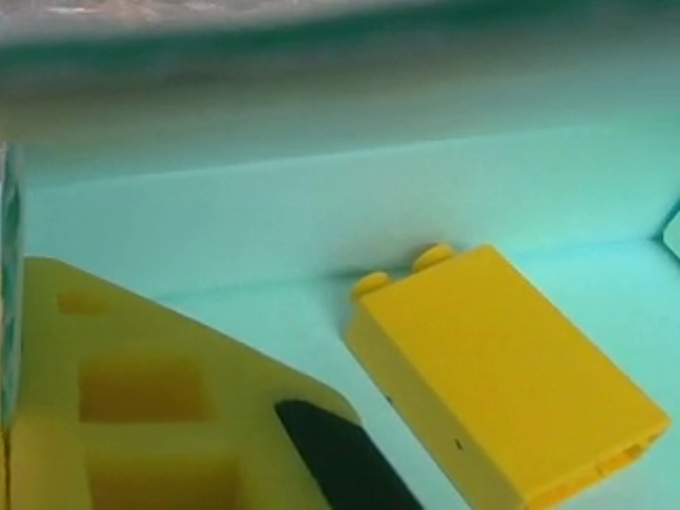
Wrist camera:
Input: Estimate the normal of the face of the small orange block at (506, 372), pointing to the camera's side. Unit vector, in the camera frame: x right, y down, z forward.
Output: x=0.11, y=-0.58, z=-0.81
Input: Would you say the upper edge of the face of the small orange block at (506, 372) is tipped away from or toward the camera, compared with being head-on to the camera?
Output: away
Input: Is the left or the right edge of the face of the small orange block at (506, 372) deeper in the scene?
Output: right
